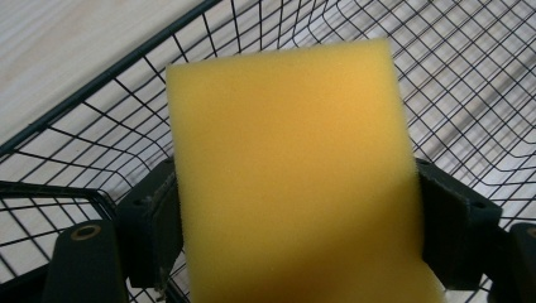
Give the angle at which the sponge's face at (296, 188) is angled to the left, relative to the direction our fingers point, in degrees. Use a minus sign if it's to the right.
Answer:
-4
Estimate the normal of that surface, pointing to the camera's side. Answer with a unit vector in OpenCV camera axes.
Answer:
[0.06, -0.08, -0.99]
